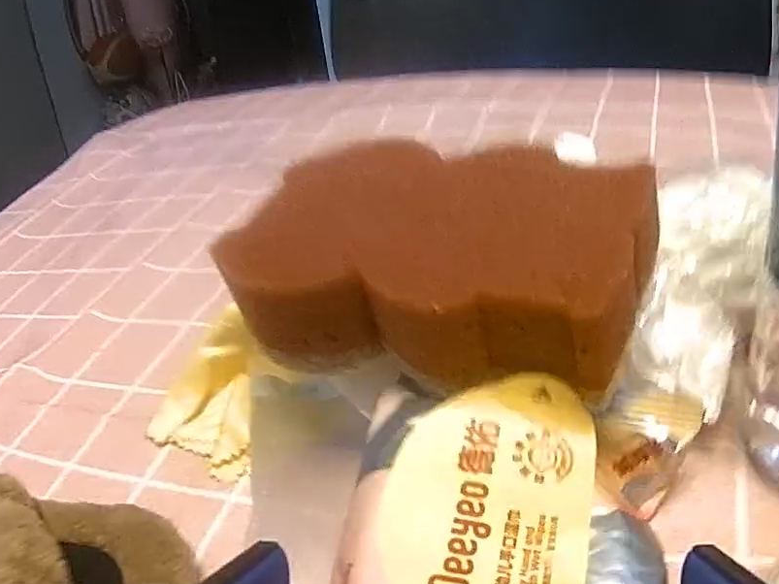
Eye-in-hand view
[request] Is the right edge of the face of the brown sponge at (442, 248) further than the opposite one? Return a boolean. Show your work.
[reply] Normal (right, down, forward): [-0.26, -0.76, -0.60]
Result: False
